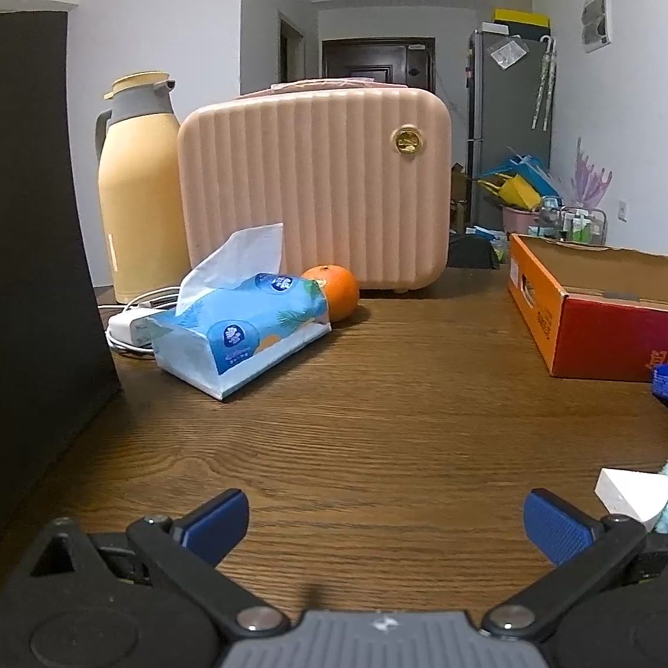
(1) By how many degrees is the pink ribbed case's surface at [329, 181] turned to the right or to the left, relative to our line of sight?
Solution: 8 deg left
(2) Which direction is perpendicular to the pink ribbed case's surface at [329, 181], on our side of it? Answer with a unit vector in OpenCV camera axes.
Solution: (-0.13, 0.43, -0.89)
